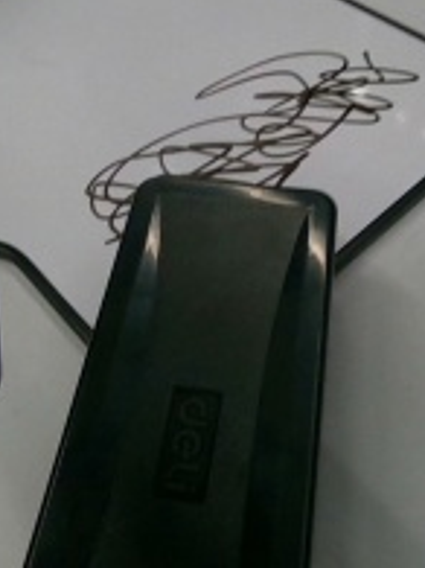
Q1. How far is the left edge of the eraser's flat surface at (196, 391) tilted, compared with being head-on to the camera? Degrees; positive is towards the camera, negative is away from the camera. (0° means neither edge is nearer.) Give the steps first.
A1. Normal (right, down, forward): (-0.10, -0.50, -0.86)
Result: -8

